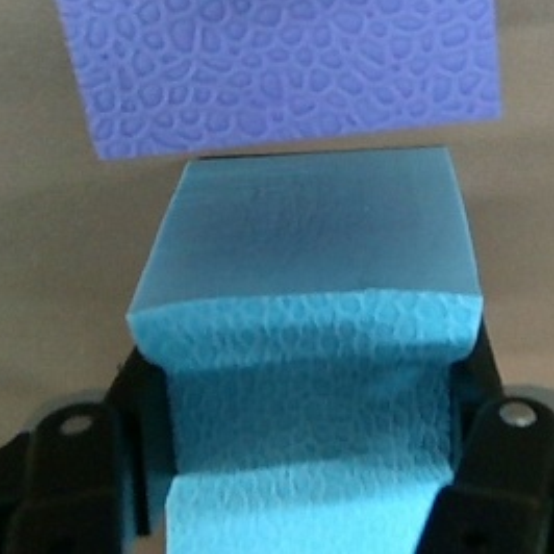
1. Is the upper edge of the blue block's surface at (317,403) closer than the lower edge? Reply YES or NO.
YES
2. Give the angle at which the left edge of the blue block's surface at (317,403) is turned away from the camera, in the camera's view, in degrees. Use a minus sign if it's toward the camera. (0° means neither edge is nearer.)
4
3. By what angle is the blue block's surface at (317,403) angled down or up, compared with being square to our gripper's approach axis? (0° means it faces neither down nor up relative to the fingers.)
down by 7°
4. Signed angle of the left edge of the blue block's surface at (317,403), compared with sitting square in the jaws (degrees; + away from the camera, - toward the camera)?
0
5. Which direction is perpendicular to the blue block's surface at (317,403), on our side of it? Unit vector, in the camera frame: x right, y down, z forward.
[-0.10, 0.48, -0.87]
